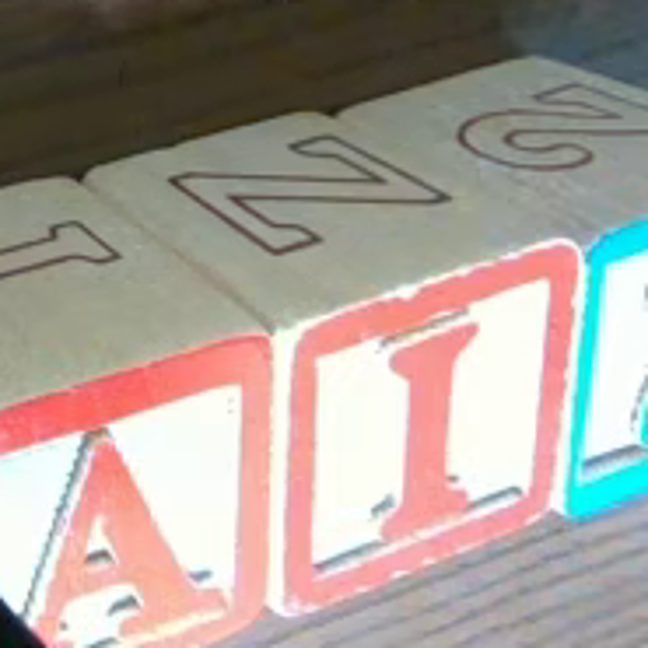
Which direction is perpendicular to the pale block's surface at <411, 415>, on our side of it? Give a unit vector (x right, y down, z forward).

x=0.65, y=0.43, z=-0.63

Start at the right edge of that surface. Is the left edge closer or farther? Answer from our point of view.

Closer.

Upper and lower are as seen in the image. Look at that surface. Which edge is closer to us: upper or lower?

Upper.

